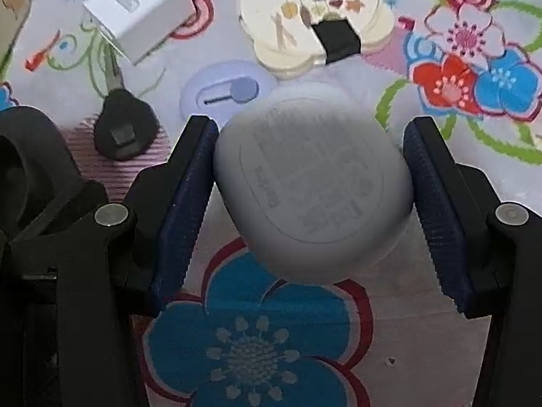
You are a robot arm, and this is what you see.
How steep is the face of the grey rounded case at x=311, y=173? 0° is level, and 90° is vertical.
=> 5 degrees
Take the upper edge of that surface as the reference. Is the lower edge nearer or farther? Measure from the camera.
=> nearer
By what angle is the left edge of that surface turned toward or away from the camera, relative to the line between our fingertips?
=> 3 degrees away from the camera
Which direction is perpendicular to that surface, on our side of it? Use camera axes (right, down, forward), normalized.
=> (-0.13, -0.25, -0.96)
